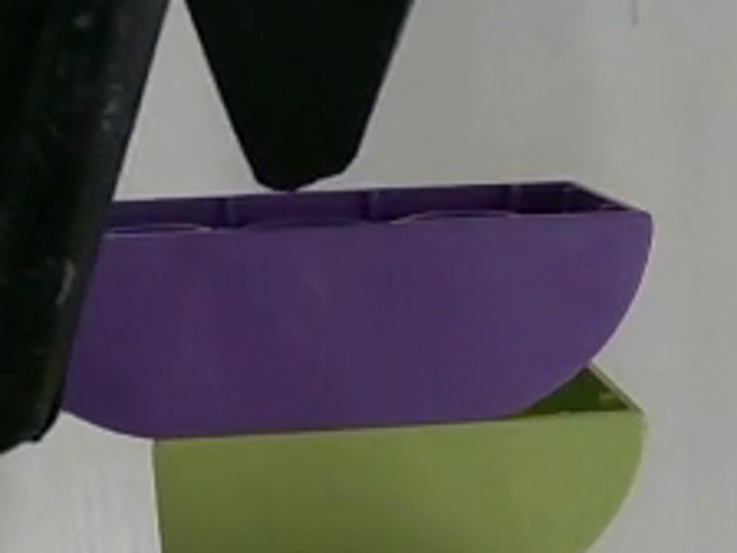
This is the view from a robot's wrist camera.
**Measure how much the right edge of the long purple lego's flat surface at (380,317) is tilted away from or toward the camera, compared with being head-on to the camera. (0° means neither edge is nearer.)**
7 degrees away

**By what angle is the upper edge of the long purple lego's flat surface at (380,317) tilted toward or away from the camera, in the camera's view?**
12 degrees toward

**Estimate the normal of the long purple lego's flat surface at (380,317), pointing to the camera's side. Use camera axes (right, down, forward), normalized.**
x=0.10, y=0.18, z=-0.98

